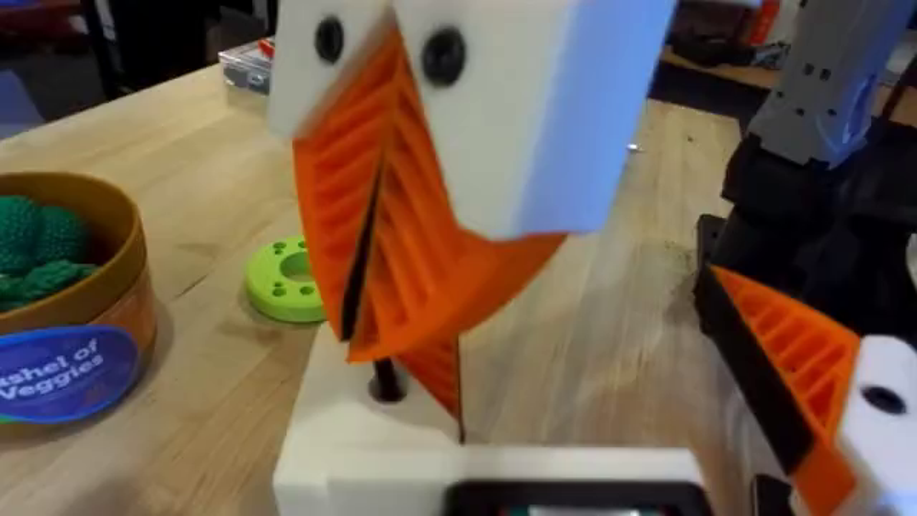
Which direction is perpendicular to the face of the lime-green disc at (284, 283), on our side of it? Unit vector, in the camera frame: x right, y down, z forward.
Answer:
x=0.14, y=-0.79, z=-0.60
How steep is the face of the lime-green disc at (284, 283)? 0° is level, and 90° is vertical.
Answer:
1 degree
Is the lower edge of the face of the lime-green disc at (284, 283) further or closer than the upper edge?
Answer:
closer
